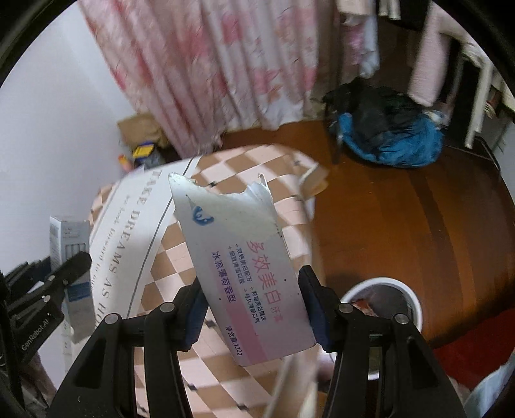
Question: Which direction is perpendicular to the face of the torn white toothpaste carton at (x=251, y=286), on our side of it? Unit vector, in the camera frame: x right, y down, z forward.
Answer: [0.03, -0.19, -0.98]

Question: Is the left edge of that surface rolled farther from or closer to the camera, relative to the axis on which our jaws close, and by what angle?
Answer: 1 degree closer

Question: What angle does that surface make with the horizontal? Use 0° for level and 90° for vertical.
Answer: 22 degrees

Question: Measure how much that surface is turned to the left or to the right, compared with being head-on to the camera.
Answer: 0 degrees

